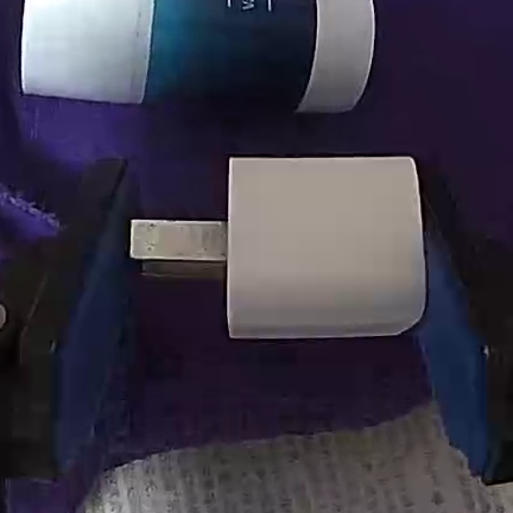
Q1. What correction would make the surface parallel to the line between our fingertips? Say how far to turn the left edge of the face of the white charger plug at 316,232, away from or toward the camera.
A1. Turn it away from the camera by 1 deg.

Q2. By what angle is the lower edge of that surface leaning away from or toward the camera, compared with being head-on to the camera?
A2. Toward by 14 deg.

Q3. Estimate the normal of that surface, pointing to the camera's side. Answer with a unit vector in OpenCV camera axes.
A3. (0.02, -0.21, -0.98)

